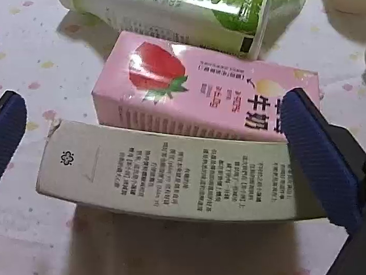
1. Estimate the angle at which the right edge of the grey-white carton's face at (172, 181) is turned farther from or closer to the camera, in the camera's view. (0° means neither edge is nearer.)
Farther from the camera by 4°
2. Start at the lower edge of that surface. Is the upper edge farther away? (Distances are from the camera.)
Yes
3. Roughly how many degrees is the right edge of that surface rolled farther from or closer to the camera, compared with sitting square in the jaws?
Closer to the camera by 1°
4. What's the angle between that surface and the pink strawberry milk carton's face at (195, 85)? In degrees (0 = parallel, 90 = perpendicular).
4°
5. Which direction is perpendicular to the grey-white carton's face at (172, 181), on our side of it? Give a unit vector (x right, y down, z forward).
x=0.09, y=-0.37, z=-0.92
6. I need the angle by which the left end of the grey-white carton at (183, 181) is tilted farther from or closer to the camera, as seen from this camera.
Closer to the camera by 4°
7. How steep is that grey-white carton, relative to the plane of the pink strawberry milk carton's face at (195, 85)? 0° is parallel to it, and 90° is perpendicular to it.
2°
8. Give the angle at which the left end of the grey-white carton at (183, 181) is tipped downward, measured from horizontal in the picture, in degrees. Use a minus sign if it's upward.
-8
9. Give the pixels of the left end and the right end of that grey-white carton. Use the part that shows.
(43, 151) and (326, 188)
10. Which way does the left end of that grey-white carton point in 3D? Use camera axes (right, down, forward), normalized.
x=-0.99, y=-0.15, z=-0.03
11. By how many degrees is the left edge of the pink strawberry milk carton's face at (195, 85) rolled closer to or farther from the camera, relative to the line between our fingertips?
Closer to the camera by 2°
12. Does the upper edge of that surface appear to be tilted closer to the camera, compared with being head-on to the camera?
No
